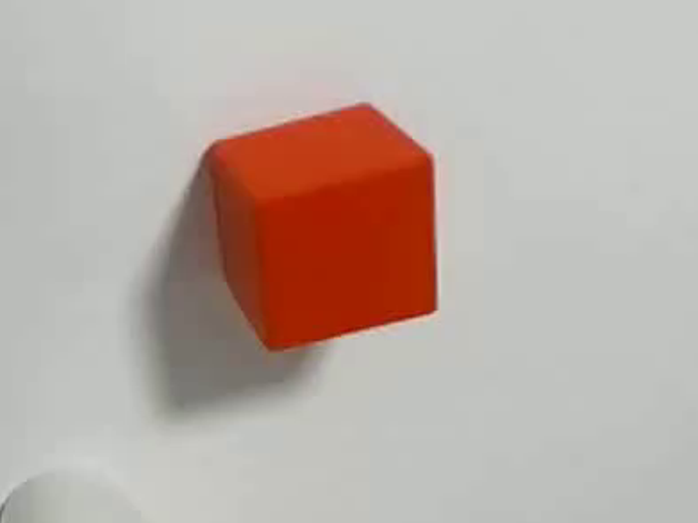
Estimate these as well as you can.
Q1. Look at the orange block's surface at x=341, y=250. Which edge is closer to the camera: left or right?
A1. Left

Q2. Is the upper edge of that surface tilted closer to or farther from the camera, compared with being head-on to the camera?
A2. Closer

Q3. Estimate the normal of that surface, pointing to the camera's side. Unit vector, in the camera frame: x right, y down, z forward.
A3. (0.33, 0.44, -0.83)

